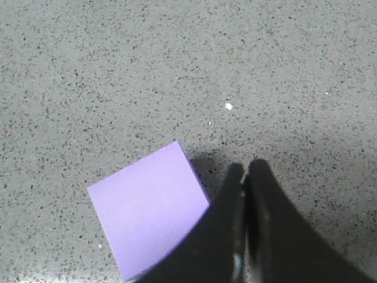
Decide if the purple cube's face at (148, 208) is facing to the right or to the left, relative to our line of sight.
left

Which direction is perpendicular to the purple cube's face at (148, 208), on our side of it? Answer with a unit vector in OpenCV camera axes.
[-0.13, -0.23, -0.96]

